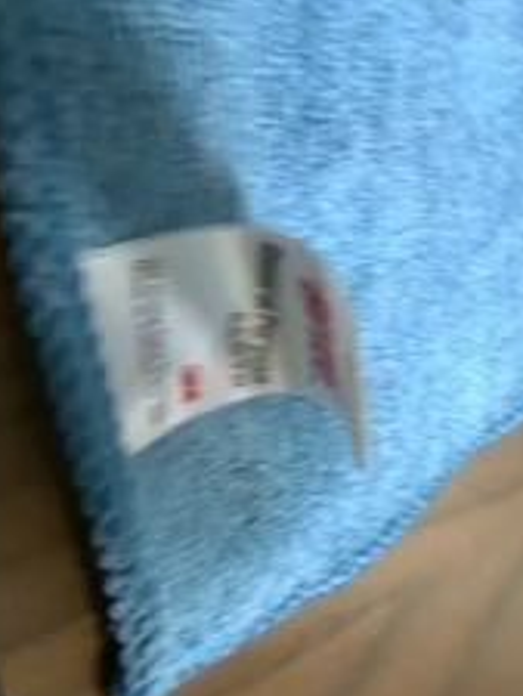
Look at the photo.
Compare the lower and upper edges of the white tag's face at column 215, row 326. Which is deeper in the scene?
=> Lower.
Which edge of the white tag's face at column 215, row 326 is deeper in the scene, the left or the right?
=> Right.
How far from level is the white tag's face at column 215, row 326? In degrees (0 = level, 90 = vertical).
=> 5°.
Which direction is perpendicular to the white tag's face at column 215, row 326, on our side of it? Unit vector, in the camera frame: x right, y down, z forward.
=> [0.71, 0.14, -0.69]
